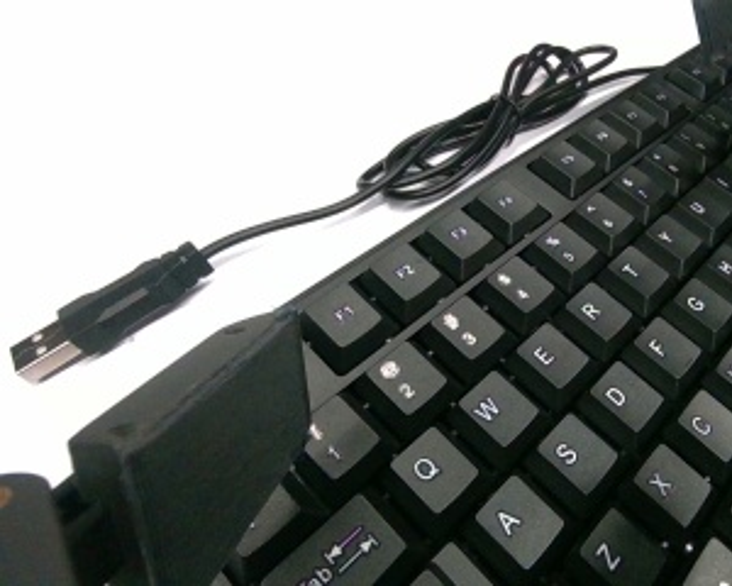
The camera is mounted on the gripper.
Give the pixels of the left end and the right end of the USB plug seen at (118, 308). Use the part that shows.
(16, 371) and (203, 255)
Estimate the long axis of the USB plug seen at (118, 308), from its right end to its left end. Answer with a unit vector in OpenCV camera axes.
(-0.76, 0.60, -0.23)
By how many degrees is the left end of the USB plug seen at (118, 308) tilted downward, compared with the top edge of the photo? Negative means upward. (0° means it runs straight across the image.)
32
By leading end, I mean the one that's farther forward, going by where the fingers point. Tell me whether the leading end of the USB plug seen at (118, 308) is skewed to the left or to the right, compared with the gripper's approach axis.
Right
